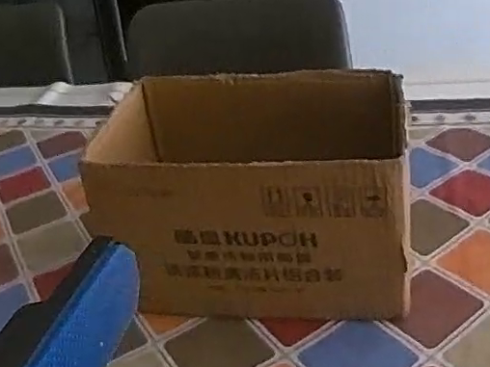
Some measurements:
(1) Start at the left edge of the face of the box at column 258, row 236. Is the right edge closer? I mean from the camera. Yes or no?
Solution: yes
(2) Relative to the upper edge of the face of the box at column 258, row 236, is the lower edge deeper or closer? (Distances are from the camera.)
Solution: deeper
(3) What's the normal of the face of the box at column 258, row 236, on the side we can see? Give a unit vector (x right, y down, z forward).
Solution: x=-0.20, y=0.57, z=-0.80
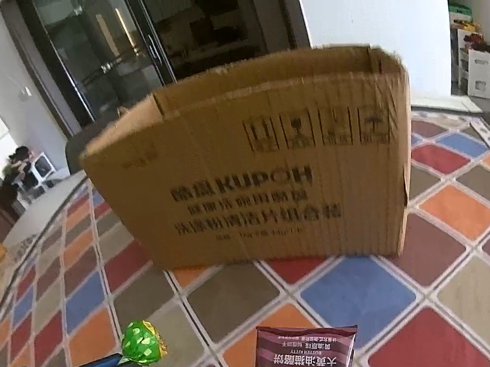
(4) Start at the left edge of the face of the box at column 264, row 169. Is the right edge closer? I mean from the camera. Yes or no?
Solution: yes
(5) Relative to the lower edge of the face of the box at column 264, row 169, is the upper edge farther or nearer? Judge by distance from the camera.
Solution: nearer
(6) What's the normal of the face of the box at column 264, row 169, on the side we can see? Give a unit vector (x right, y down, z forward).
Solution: x=-0.21, y=0.58, z=-0.79
